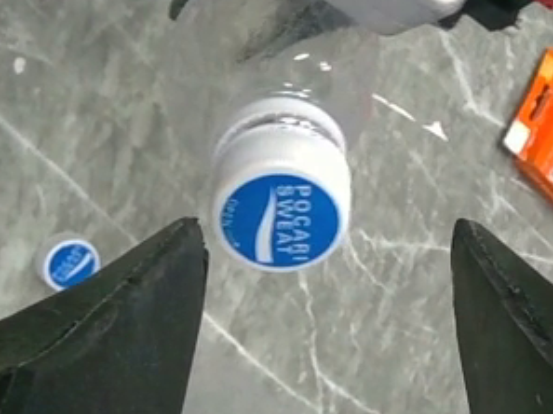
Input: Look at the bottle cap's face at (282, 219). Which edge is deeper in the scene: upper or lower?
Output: Lower
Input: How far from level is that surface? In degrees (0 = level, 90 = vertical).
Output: 33°
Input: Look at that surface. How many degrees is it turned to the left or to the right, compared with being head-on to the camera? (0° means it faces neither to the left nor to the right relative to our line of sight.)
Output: 3° right
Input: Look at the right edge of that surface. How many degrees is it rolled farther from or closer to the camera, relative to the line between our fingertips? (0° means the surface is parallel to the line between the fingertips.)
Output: 8° farther
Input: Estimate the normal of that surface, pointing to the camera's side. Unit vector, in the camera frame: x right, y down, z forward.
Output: (0.04, 0.52, -0.85)
